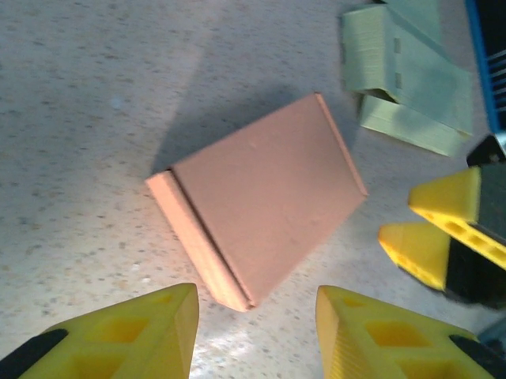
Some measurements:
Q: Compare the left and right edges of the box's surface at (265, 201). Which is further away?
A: Right.
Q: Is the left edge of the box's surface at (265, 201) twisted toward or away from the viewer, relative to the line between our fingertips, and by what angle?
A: Toward by 35°.
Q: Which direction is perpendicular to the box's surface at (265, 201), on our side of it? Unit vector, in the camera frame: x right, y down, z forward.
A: (0.56, -0.15, -0.82)
